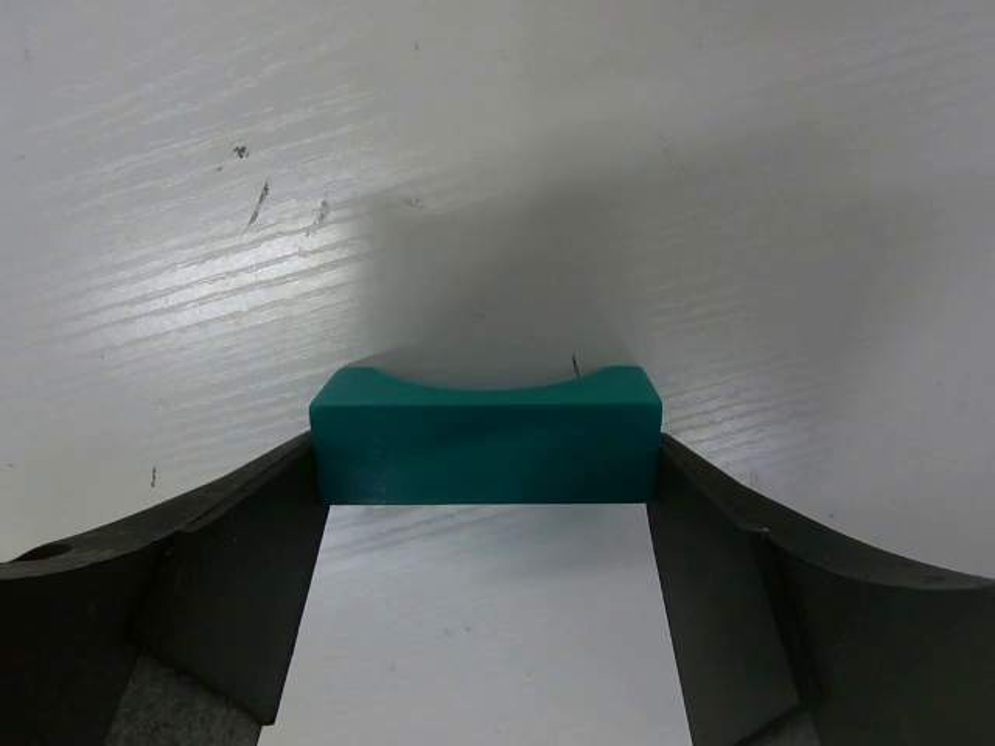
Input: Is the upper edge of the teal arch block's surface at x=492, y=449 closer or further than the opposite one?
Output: Closer
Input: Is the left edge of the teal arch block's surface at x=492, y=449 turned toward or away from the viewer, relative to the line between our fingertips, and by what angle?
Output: 0 degrees
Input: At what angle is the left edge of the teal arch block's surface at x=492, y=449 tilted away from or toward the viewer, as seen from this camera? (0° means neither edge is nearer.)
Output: Away by 2 degrees
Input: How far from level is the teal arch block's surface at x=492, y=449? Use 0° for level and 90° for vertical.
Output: 1 degree
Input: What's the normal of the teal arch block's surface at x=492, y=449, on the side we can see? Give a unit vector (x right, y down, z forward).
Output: (-0.03, 0.32, -0.95)
